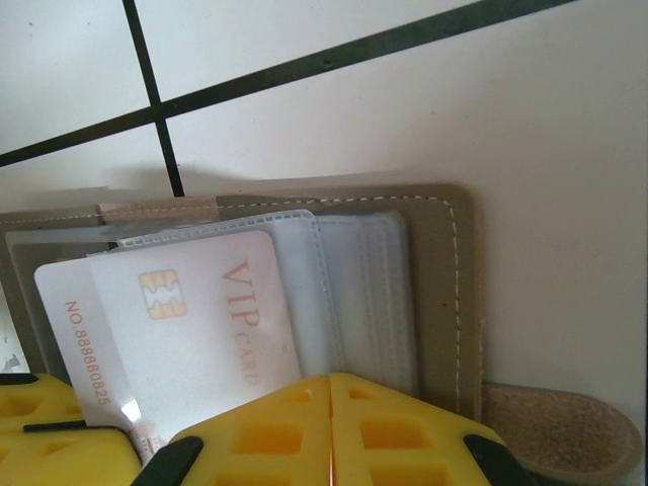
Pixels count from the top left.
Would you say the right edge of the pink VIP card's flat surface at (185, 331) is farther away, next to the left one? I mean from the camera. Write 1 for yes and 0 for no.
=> 0
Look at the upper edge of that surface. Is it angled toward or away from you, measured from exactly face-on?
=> Toward
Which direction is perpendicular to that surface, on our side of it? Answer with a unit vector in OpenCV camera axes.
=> [-0.08, 0.26, -0.96]
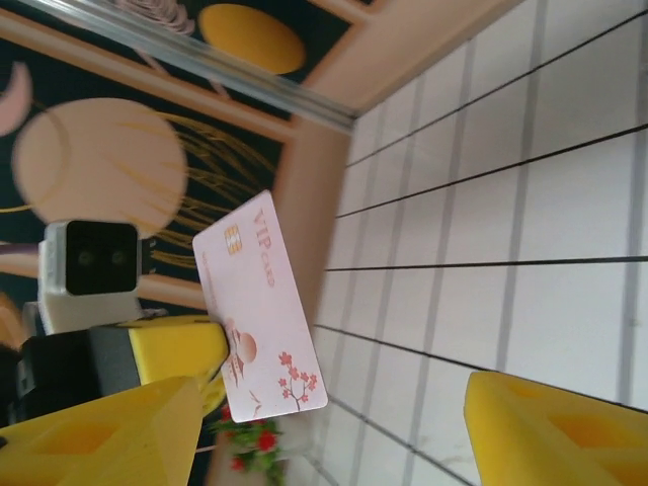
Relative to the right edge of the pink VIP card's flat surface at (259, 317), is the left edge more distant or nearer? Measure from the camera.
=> More distant
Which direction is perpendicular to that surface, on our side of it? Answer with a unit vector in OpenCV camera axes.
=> [-0.60, -0.02, -0.80]
